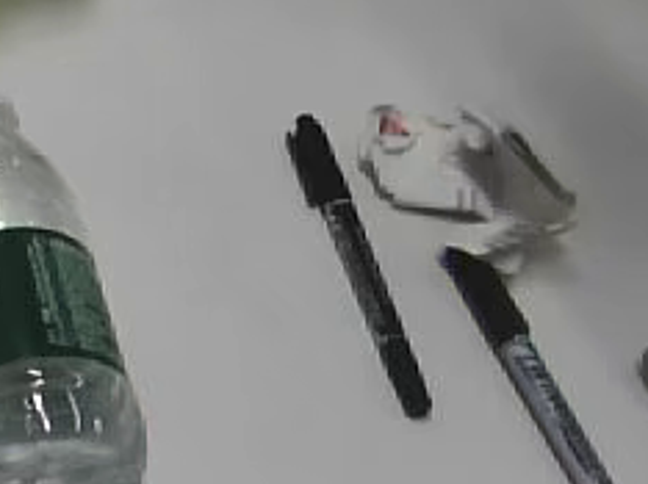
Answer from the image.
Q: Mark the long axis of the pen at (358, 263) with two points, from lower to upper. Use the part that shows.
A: (423, 416) and (297, 116)
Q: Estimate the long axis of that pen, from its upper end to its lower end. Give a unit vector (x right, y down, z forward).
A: x=0.27, y=0.73, z=-0.63
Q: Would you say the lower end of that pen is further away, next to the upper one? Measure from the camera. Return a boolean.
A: false
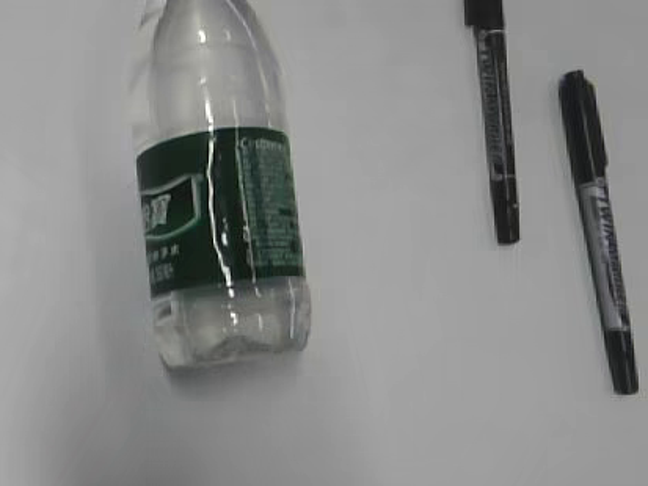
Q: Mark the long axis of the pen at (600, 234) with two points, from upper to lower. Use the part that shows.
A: (572, 72) and (627, 394)
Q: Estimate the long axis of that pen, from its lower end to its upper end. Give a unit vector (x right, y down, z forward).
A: x=-0.17, y=-0.98, z=0.13
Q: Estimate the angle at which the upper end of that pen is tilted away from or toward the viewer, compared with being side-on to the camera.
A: away by 5 degrees
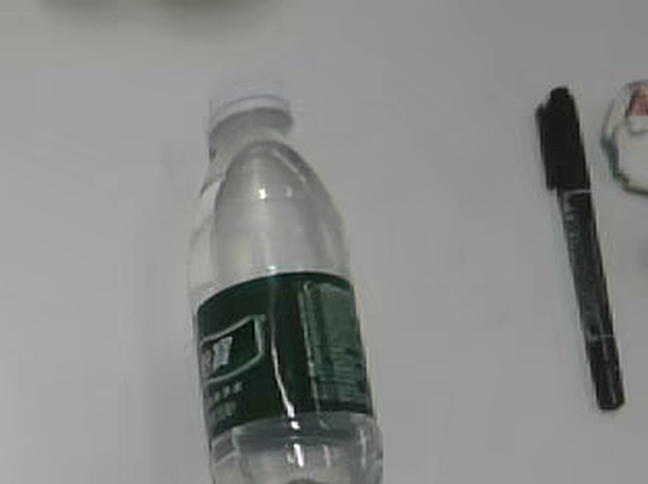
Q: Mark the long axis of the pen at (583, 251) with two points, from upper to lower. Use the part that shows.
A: (551, 90) and (613, 409)
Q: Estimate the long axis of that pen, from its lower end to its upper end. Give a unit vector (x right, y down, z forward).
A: x=-0.13, y=-0.90, z=0.43
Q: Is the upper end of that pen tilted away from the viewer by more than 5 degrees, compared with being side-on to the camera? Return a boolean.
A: true
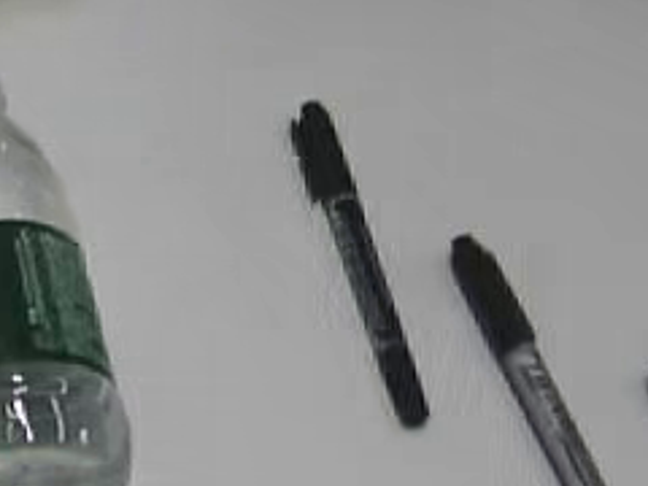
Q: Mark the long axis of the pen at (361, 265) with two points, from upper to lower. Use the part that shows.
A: (303, 104) and (419, 426)
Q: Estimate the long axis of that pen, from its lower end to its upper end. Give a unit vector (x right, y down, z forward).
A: x=-0.26, y=-0.75, z=0.61
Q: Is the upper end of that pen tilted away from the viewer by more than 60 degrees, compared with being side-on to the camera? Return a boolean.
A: false
